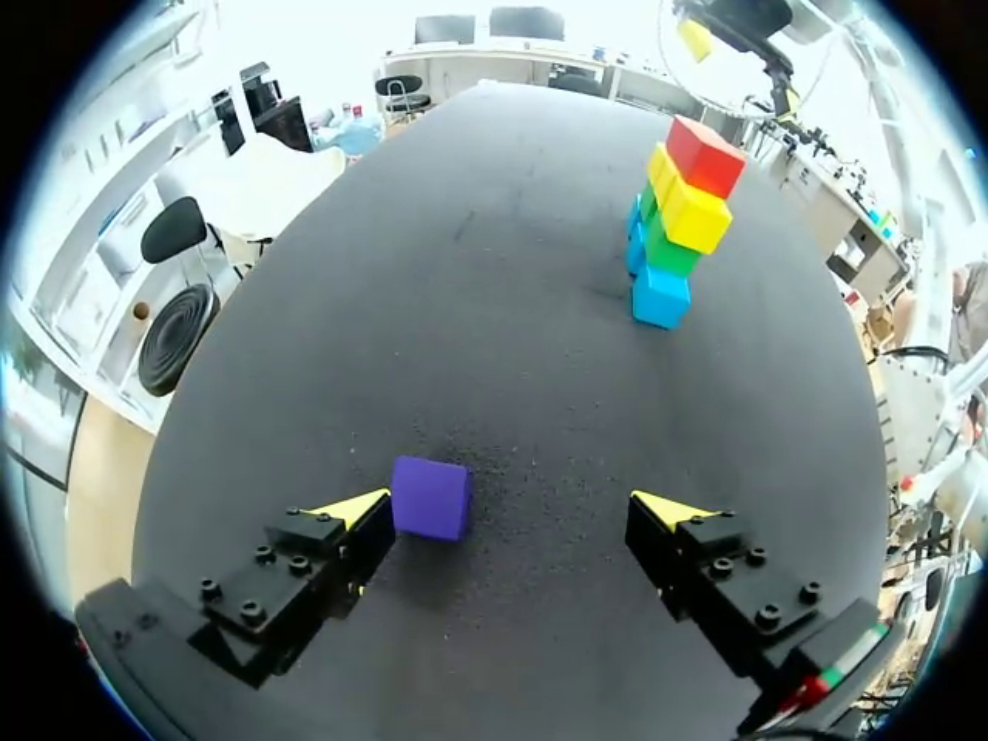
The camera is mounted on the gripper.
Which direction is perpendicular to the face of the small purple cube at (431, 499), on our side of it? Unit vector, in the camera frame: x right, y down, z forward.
x=0.03, y=-0.50, z=-0.87
